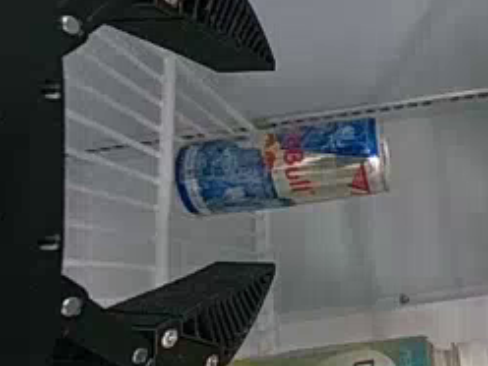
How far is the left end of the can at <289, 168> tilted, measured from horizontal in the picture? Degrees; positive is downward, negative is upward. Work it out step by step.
Ends: left <176, 185>; right <387, 153>
Result: 9
